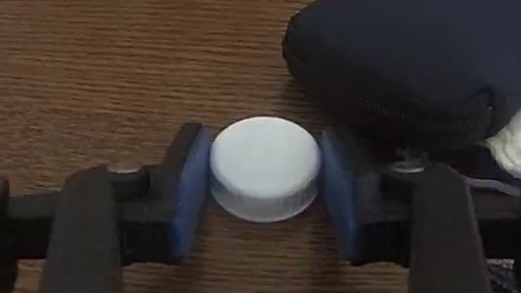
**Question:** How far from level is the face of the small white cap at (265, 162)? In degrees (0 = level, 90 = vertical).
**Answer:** 3°

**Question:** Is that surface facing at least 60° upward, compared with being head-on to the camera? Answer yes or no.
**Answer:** No

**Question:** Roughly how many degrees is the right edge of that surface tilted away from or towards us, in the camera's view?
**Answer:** Away by 4°

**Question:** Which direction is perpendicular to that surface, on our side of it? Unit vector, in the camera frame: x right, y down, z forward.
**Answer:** (0.05, -0.64, -0.77)

